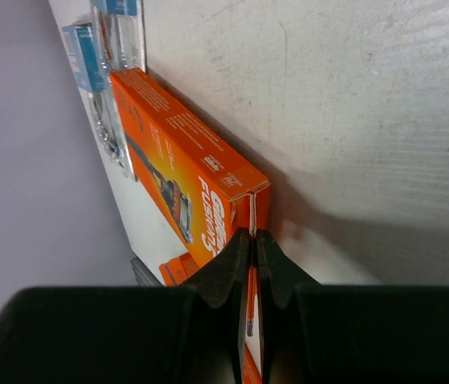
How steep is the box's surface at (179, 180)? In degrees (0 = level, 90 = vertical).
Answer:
2 deg
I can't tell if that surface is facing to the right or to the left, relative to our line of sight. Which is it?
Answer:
Left
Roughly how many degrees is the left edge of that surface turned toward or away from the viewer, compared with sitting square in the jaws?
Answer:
Away by 54 deg
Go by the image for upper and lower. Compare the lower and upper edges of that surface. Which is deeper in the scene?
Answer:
Lower
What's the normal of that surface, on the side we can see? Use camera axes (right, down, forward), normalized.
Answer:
x=-0.85, y=0.34, z=-0.40
